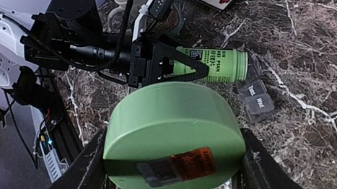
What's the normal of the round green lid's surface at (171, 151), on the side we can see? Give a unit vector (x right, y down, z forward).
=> [0.05, 0.58, -0.82]
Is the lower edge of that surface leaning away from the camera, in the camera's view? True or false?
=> true
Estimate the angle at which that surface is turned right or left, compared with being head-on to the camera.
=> right by 5 degrees
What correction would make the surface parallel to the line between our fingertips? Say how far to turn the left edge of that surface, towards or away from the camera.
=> turn it away from the camera by 4 degrees
